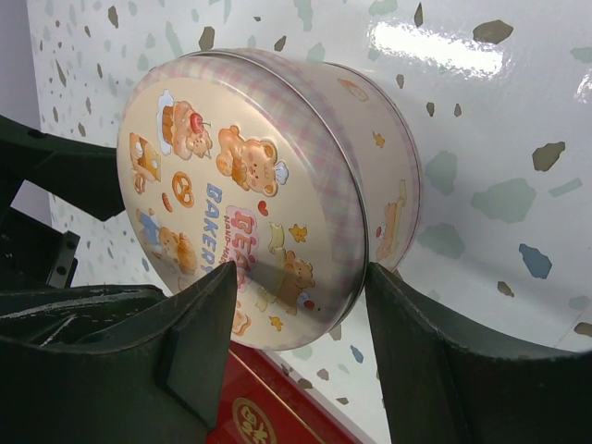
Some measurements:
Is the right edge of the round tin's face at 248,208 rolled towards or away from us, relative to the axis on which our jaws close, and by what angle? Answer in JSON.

{"direction": "towards", "degrees": 33}

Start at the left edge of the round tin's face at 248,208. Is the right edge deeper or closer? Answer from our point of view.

closer

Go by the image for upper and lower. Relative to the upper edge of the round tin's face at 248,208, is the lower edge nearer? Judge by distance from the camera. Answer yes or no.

no

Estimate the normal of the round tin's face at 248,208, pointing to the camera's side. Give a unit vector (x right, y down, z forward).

(-0.57, 0.36, -0.74)

